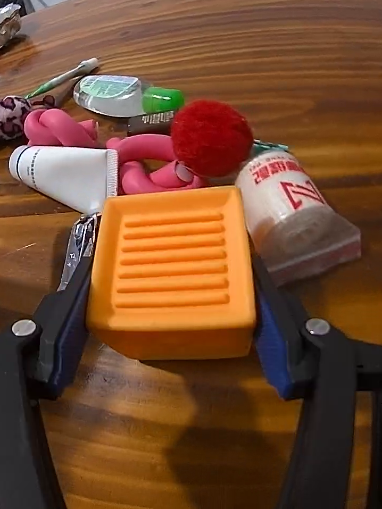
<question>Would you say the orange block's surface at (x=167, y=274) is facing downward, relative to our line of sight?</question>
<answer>nope</answer>
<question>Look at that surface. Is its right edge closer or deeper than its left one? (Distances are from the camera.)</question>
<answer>closer</answer>
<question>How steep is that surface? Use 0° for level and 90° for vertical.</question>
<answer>5 degrees</answer>
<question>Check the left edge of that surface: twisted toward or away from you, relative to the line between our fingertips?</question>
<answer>away</answer>
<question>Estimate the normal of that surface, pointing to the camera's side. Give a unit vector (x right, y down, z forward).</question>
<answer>(-0.12, -0.53, -0.84)</answer>
